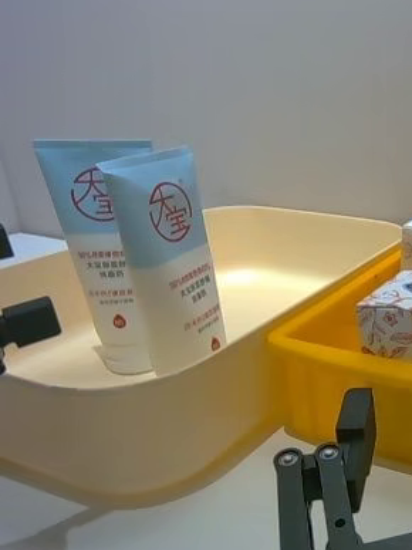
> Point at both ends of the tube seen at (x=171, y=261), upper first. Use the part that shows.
(x=147, y=150) and (x=193, y=367)
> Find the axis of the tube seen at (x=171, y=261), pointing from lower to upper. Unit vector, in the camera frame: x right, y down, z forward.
x=-0.17, y=-0.97, z=-0.19
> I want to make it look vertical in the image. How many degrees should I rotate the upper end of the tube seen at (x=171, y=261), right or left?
Turn it 12° right.
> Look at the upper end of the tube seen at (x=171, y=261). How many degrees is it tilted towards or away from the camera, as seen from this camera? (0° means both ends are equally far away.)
9° towards the camera.
